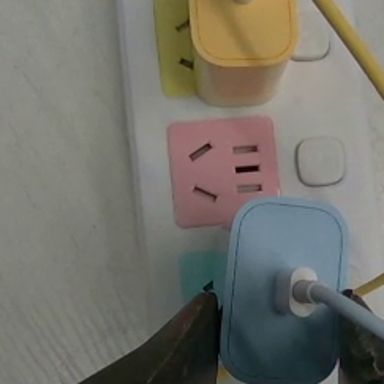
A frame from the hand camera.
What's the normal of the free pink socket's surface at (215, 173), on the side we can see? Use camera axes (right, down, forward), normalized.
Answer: (-0.06, -0.15, -0.99)
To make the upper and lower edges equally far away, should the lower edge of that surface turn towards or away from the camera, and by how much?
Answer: turn it away from the camera by 10 degrees
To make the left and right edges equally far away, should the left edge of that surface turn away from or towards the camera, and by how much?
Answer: turn it towards the camera by 1 degree
